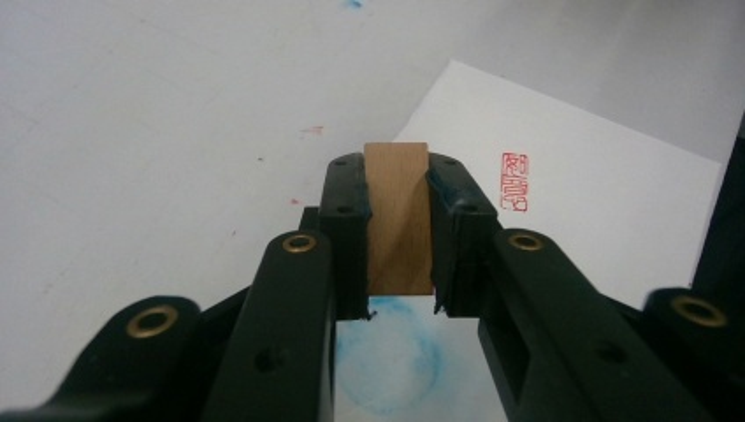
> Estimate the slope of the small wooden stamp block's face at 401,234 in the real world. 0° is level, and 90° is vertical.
22°
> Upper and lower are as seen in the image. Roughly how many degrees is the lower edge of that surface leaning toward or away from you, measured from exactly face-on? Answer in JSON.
{"direction": "away", "degrees": 5}
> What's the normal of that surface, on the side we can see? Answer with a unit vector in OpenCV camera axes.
[0.03, 0.02, -1.00]
